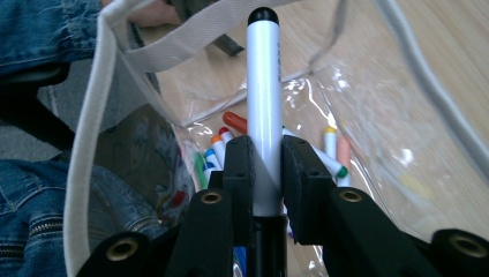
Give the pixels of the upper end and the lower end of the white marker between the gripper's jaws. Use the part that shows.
(262, 7) and (269, 216)
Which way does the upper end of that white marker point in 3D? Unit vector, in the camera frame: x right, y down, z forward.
x=-0.02, y=-0.99, z=0.15
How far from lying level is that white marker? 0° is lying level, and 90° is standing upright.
8 degrees.
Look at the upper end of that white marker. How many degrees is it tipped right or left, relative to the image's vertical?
Left by 2 degrees.
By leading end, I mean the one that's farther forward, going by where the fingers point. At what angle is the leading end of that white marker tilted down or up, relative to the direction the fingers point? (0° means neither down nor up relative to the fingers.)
Up by 63 degrees.
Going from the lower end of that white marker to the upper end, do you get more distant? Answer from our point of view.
Yes.
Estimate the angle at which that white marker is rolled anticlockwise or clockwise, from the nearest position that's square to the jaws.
Anticlockwise by 2 degrees.
